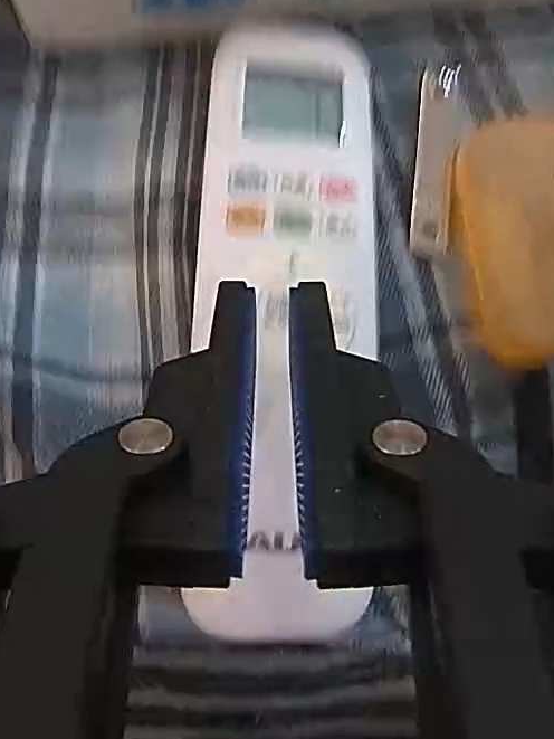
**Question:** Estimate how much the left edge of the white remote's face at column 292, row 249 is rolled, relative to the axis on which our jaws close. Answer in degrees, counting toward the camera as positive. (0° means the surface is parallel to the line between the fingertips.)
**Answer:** 1

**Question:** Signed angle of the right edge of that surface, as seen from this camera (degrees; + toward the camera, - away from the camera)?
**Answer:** -3

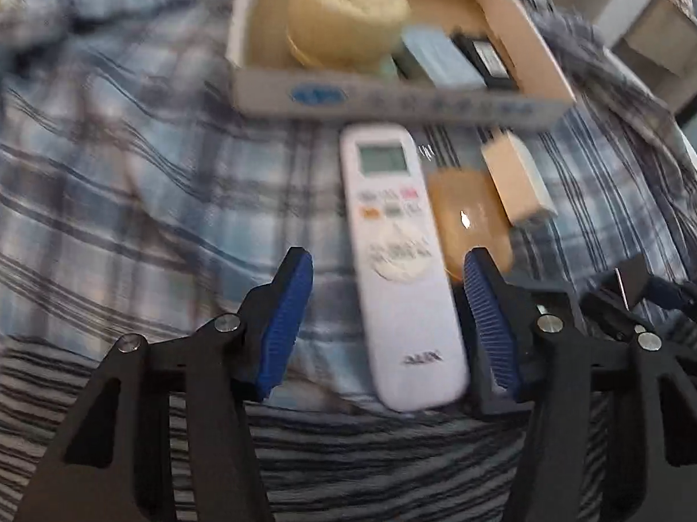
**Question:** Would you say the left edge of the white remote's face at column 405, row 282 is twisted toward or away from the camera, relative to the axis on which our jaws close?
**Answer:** toward

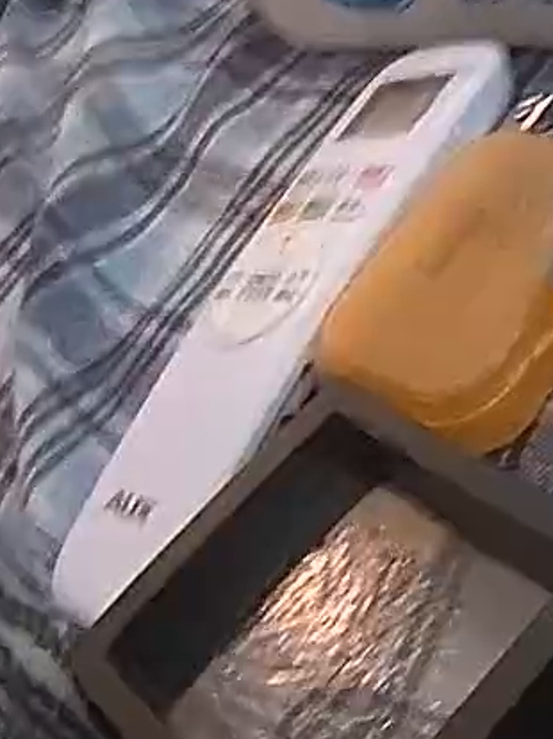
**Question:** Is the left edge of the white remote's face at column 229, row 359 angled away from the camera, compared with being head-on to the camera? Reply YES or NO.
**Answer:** YES

